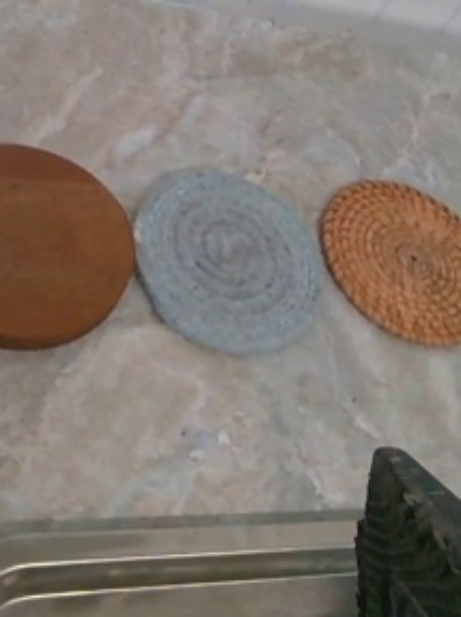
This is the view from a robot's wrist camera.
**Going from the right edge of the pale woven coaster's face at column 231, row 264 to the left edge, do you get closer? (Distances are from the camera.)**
yep

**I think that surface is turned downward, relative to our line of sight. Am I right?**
nope

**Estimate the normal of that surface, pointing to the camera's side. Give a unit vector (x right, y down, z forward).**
(0.37, -0.49, -0.79)

